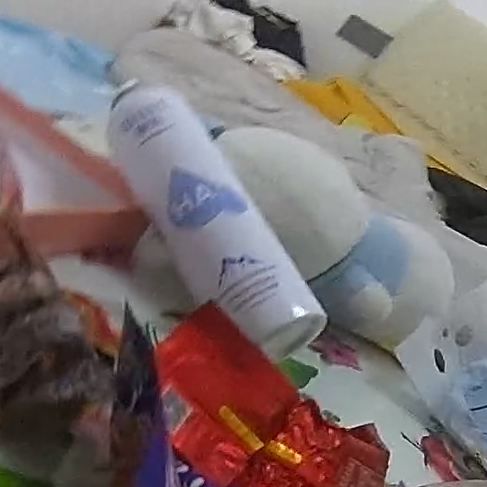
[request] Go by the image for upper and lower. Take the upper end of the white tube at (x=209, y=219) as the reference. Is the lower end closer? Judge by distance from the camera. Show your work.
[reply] Ends: lower (x=294, y=351); upper (x=125, y=90)
Axis, upper to lower (right, down, forward): (0.48, 0.75, -0.46)
Result: yep
